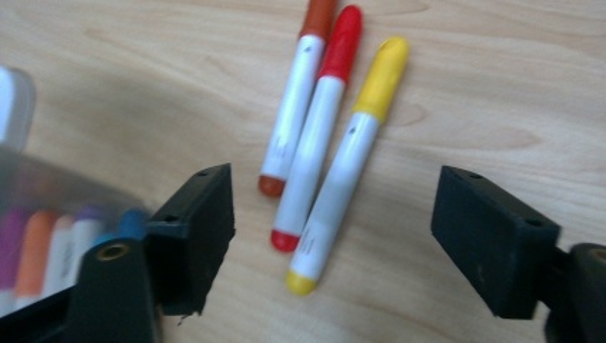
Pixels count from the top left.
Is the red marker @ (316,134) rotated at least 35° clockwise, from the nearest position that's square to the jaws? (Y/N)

N

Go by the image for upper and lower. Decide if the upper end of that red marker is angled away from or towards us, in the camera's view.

away

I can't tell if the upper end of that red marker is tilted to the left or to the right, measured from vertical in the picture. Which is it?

right

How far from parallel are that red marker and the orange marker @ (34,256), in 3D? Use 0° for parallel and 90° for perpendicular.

19°

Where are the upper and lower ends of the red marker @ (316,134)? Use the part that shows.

(355,6) and (280,250)

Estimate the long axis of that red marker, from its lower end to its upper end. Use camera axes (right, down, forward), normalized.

[0.29, -0.94, 0.17]

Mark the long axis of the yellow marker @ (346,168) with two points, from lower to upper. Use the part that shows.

(294,293) and (401,37)

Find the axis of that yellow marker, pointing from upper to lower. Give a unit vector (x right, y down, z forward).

[-0.40, 0.91, -0.12]

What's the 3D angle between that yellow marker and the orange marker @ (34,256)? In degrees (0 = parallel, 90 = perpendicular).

26°

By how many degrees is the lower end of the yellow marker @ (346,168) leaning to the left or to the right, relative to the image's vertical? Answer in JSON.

{"direction": "left", "degrees": 23}

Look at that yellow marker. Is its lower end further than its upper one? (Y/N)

N

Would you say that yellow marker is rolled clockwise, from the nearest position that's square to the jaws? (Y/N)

Y

